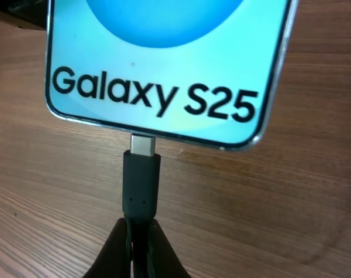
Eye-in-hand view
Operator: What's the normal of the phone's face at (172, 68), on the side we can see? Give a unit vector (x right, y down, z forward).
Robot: (-0.10, 0.16, -0.98)
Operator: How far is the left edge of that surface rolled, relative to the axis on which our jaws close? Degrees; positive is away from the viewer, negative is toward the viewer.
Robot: 14
